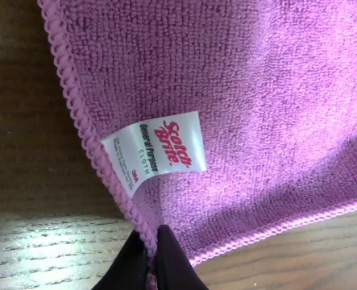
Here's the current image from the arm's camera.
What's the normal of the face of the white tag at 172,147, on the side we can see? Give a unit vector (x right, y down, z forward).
x=0.28, y=0.36, z=-0.89

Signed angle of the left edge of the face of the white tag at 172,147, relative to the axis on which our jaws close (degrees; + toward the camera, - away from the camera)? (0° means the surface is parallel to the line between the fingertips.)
11

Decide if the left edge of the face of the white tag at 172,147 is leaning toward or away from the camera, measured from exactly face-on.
toward the camera

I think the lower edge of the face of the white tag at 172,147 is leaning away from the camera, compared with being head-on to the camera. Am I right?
yes

